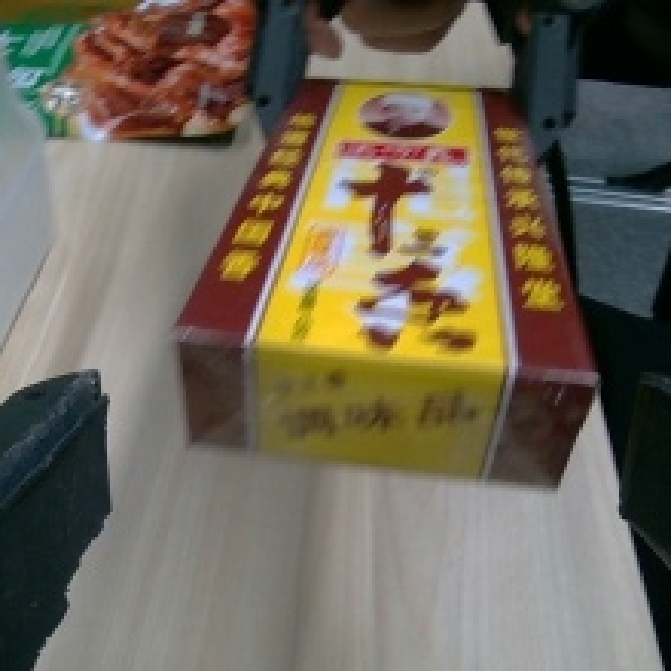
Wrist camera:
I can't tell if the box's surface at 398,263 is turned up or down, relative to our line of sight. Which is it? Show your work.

Normal (right, down, forward): x=0.02, y=-0.74, z=-0.68
Result: Up.

